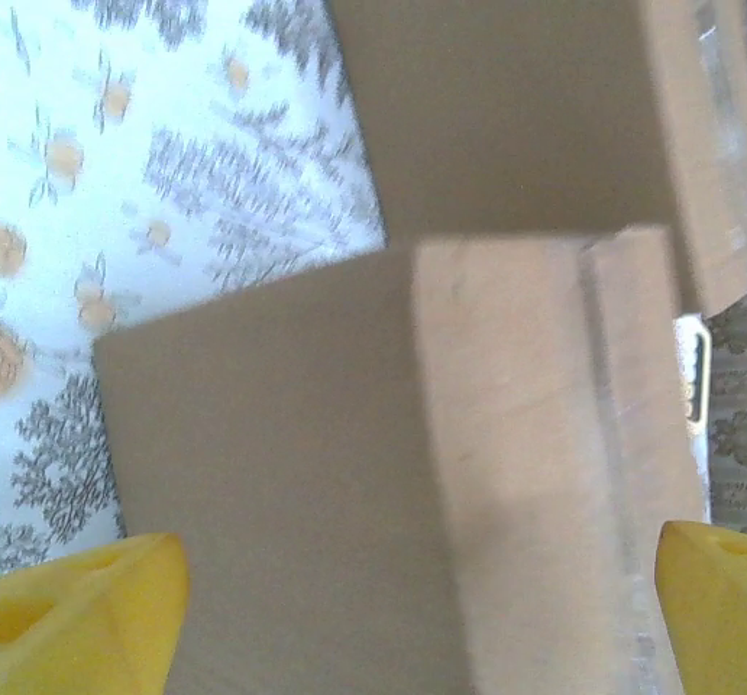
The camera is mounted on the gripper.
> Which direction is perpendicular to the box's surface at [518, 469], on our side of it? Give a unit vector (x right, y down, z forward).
(0.65, -0.09, -0.75)
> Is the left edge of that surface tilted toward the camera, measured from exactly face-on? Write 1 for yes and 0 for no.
1
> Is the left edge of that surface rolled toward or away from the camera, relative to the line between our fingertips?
Toward.
